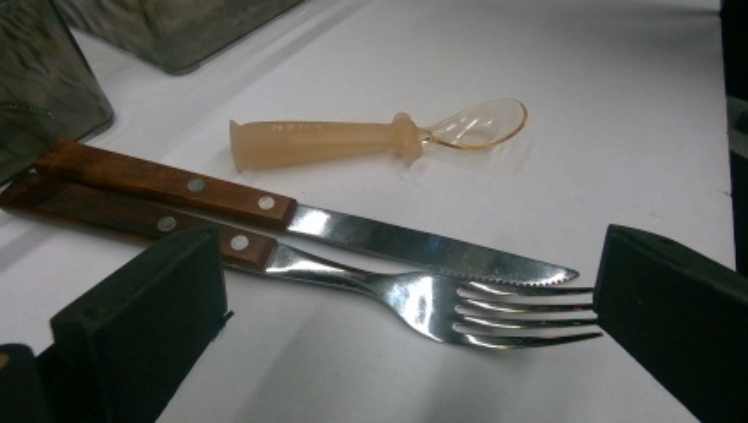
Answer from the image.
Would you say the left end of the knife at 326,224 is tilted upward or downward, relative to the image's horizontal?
upward
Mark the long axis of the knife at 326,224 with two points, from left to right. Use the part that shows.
38,153 and 575,285
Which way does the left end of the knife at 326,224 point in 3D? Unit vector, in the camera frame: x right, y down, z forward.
x=-0.97, y=-0.24, z=-0.01
